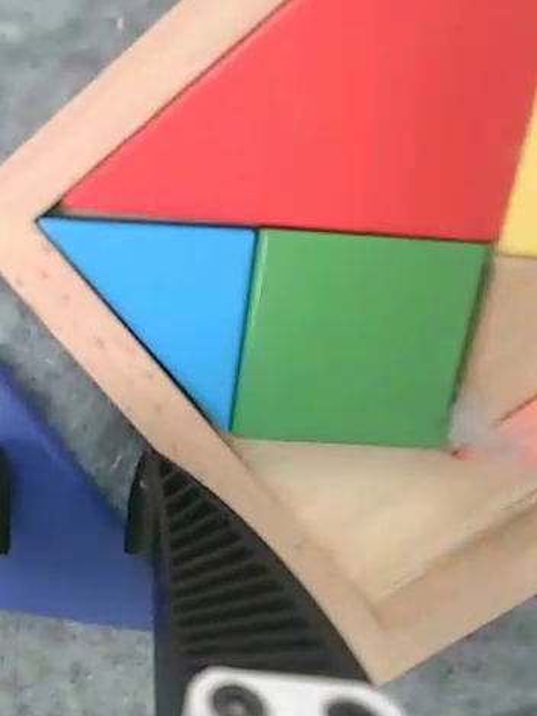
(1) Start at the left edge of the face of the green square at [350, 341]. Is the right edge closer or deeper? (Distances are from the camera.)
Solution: Deeper.
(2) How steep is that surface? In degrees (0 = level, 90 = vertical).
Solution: 1°.
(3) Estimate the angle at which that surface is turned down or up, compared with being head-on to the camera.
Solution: Down by 16°.
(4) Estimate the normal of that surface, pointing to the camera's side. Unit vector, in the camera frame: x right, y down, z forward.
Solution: (0.30, 0.28, -0.91)
